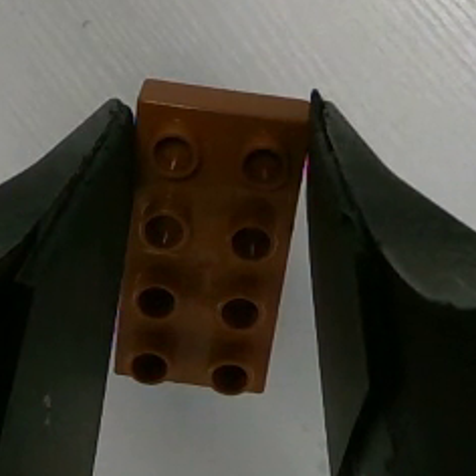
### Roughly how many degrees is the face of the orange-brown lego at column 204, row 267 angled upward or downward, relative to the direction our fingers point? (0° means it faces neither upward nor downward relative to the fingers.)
upward by 32°

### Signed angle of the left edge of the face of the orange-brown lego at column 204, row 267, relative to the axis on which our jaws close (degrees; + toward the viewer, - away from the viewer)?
0

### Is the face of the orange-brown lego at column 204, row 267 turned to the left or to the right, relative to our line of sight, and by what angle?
to the left by 4°

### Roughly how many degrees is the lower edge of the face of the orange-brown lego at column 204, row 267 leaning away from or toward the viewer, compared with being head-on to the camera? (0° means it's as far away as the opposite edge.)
away from the viewer by 36°

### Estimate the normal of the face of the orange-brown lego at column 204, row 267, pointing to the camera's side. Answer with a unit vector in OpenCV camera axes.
(-0.02, 0.56, -0.83)

